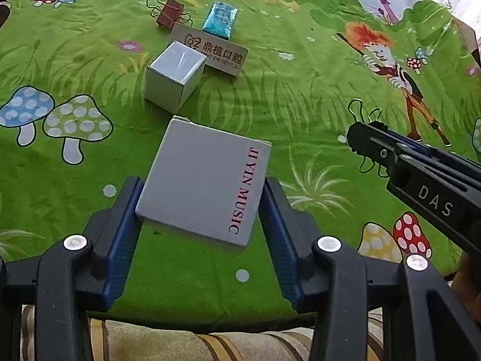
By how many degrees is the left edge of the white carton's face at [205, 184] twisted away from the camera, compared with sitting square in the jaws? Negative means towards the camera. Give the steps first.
Normal (right, down, forward): [0.15, -0.34, -0.93]
Line between the fingertips: [0.99, -0.01, 0.14]
Result: -1

